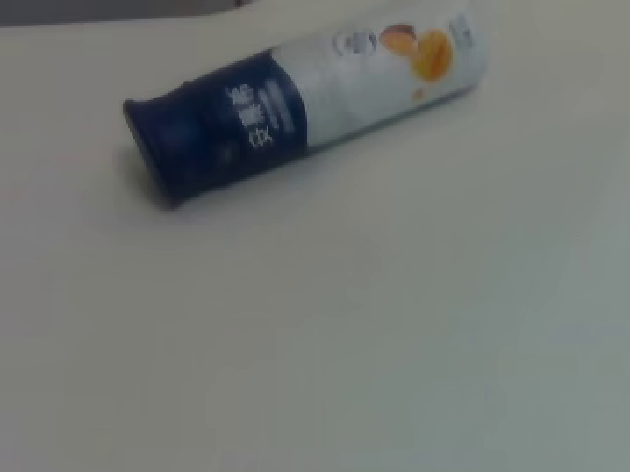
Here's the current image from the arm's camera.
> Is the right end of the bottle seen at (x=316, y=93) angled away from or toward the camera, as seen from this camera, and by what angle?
13° away from the camera
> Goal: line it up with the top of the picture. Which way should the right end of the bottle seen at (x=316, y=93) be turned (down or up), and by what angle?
turn it 20° down
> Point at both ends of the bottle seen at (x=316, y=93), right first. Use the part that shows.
(x=486, y=32) and (x=139, y=157)
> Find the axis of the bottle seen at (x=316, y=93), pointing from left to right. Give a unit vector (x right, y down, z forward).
[0.91, -0.39, 0.17]
